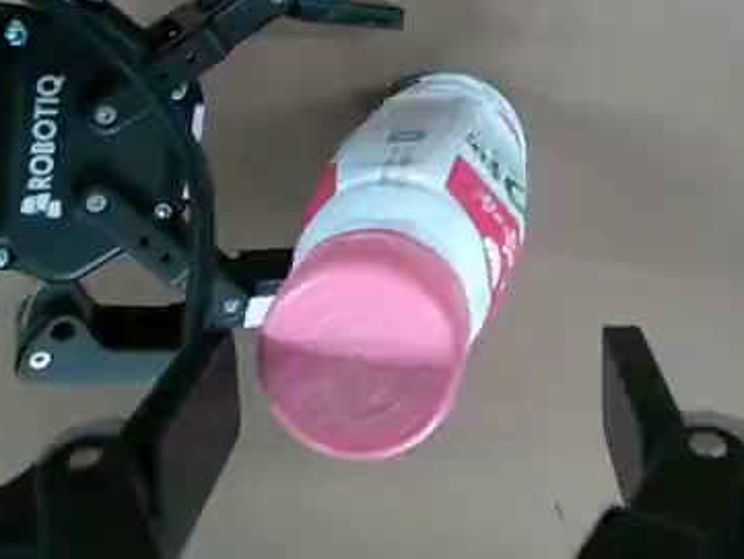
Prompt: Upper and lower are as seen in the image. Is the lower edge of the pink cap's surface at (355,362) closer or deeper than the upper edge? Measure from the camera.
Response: deeper

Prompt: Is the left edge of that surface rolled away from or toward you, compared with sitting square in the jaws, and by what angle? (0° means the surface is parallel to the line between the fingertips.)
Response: 0°

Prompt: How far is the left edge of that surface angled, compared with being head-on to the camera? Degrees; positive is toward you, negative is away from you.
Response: -8

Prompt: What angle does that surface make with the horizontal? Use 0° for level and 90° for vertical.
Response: 7°

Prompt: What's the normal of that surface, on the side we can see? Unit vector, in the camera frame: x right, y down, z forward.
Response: [-0.12, 0.24, -0.96]

